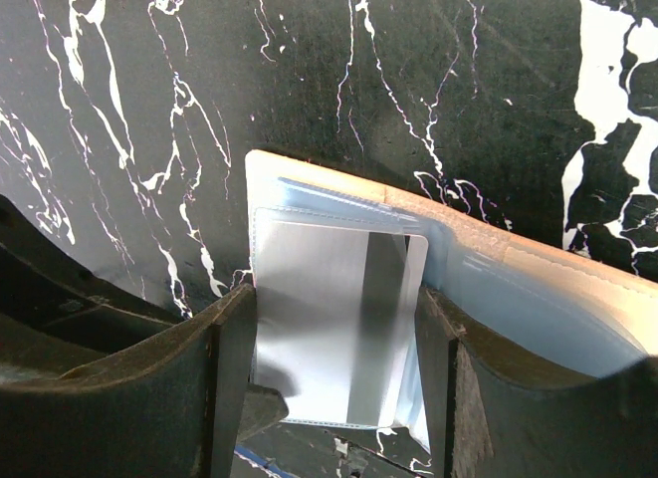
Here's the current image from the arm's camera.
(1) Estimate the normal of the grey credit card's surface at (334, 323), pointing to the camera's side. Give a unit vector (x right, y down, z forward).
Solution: [-0.11, 0.42, -0.90]
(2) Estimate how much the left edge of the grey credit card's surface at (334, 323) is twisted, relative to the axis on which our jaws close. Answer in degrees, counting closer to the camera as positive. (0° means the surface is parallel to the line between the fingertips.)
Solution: -4
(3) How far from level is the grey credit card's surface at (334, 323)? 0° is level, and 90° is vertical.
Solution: 28 degrees
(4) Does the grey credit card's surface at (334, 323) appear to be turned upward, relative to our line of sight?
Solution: Nope
